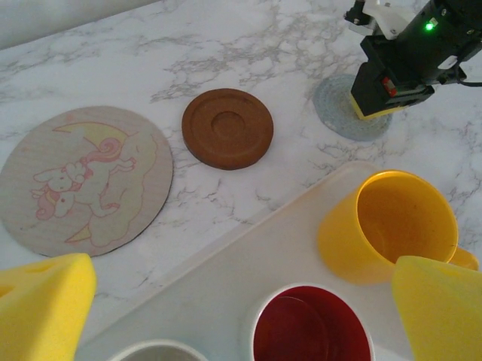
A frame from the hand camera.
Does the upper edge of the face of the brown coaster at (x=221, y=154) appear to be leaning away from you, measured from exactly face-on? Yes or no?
Yes
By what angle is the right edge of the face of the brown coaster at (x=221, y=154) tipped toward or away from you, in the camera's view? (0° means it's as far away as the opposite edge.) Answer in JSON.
{"direction": "away", "degrees": 3}
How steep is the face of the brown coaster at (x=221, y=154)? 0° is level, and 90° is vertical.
1°
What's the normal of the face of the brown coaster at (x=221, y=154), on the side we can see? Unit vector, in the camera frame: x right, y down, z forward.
x=0.10, y=-0.40, z=-0.91
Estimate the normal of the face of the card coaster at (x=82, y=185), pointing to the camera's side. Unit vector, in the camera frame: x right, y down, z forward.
x=0.09, y=-0.42, z=-0.90
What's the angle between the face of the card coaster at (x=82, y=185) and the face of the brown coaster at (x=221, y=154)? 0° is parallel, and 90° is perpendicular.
1°
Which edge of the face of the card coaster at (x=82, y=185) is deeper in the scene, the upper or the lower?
Upper
